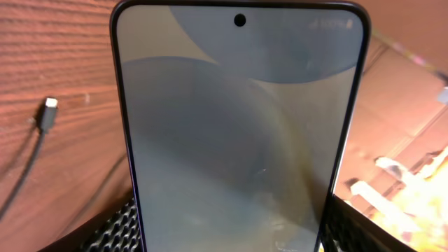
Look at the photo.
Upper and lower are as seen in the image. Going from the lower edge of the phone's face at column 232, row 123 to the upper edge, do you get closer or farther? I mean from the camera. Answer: Closer.
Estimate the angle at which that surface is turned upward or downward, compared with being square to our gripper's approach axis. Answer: 6 deg upward.
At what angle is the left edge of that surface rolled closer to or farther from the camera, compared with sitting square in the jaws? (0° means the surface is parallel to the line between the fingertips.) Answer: 2 deg farther from the camera.
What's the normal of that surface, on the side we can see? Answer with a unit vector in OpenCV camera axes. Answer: x=-0.04, y=0.34, z=-0.94
